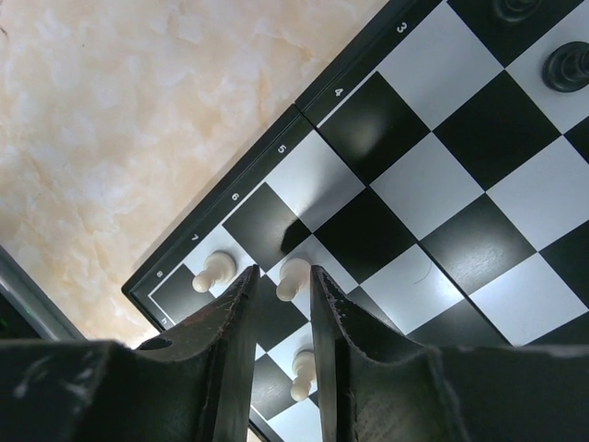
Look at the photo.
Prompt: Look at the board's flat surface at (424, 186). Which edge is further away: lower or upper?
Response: Lower.

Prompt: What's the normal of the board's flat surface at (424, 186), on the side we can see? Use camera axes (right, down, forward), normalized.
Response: (-0.26, 0.26, -0.93)

